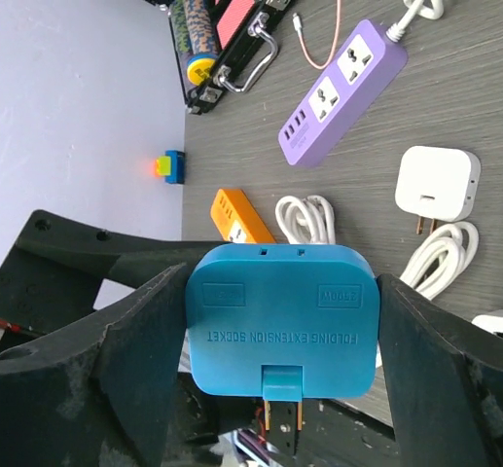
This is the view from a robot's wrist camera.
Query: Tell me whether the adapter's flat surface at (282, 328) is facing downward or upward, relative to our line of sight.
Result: Down.
